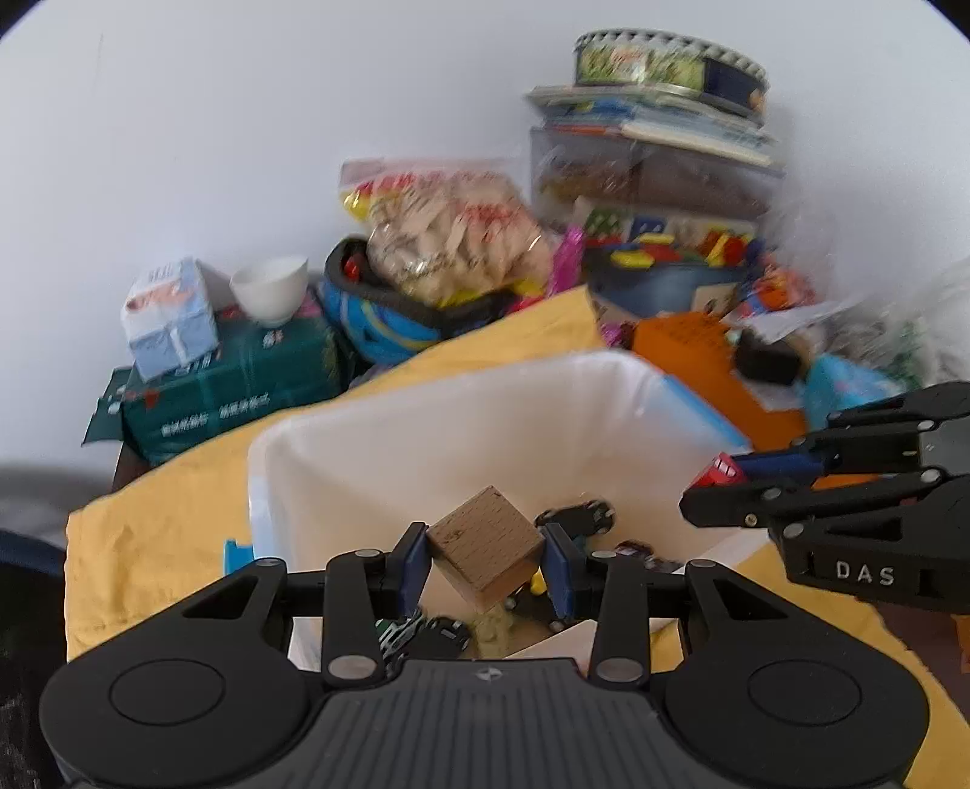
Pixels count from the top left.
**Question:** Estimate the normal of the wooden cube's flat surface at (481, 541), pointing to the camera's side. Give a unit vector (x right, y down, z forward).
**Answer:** [-0.07, -0.68, -0.73]

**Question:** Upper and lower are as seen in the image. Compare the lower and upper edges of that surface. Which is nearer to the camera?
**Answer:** lower

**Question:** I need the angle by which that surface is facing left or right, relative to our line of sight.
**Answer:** 5° left

